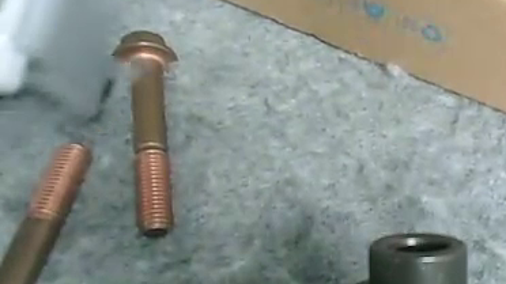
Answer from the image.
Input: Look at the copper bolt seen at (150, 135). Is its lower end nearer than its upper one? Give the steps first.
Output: Ends: lower (153, 236); upper (147, 31)
Axis, upper to lower (right, down, forward): (0.08, 0.84, -0.54)
Result: yes
